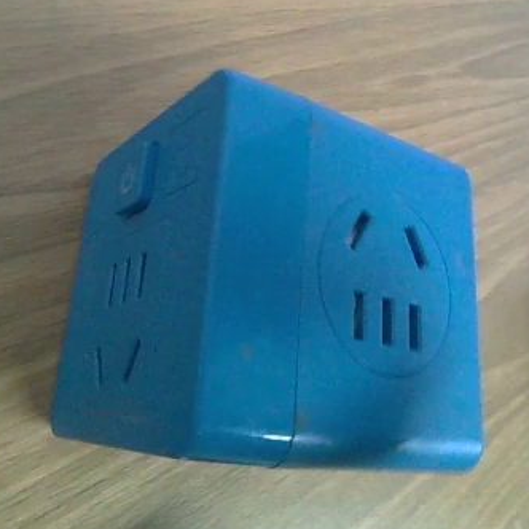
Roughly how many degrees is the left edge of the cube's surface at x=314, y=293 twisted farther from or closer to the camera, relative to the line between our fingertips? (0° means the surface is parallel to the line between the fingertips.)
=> Closer to the camera by 36 degrees
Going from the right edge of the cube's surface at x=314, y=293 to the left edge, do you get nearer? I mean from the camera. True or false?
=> True
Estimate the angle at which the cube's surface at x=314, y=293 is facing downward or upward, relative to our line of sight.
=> Upward by 10 degrees
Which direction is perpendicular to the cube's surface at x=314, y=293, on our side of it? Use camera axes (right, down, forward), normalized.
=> (0.58, -0.17, -0.80)
